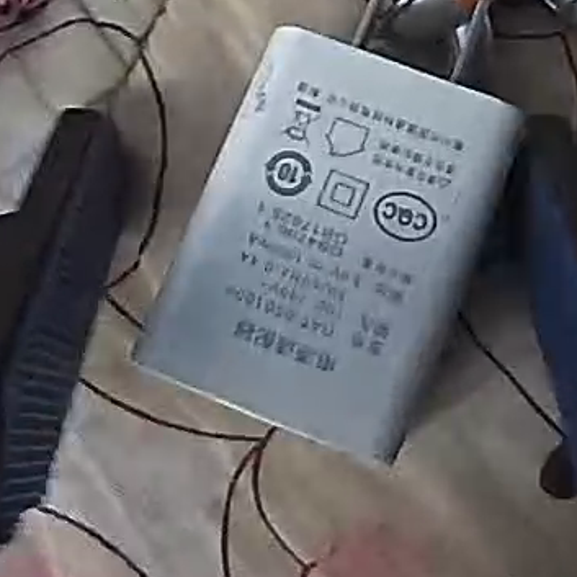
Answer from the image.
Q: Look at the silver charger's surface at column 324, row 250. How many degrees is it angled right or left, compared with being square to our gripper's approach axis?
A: 4° left
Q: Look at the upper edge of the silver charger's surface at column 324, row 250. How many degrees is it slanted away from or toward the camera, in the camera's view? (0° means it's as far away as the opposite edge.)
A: 4° away from the camera
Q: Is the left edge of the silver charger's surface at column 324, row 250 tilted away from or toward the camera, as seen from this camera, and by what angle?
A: 1° away from the camera
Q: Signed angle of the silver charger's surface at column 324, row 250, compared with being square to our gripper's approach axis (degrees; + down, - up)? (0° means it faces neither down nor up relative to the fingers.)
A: -40
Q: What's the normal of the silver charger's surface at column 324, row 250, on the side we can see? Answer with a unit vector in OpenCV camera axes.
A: [-0.06, -0.03, -1.00]
